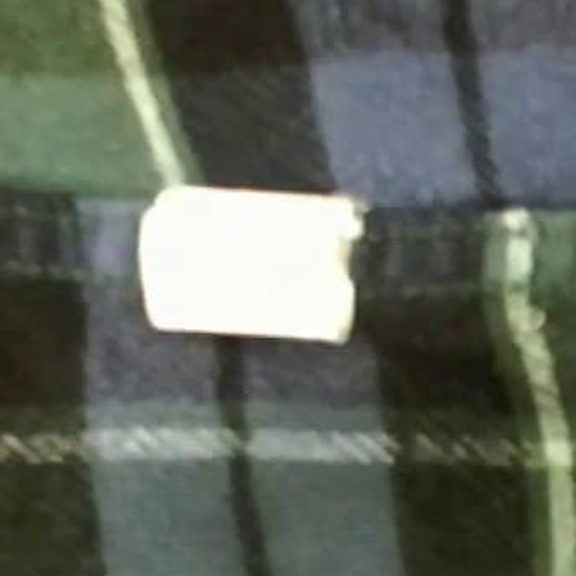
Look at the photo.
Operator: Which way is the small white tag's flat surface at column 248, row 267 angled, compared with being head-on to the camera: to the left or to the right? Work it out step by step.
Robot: Normal (right, down, forward): x=-0.19, y=-0.01, z=-0.98
Result: left
